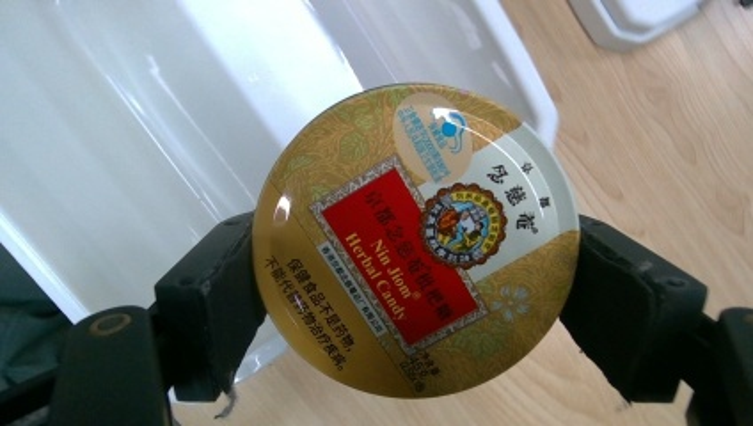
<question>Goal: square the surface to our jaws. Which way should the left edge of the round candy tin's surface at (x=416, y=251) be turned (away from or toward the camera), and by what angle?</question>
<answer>Turn it 1 deg toward the camera.</answer>
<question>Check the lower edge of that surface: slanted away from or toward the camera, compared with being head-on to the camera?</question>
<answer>Away from the camera.</answer>
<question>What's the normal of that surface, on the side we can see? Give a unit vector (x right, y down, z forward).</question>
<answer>x=0.00, y=0.19, z=-0.98</answer>
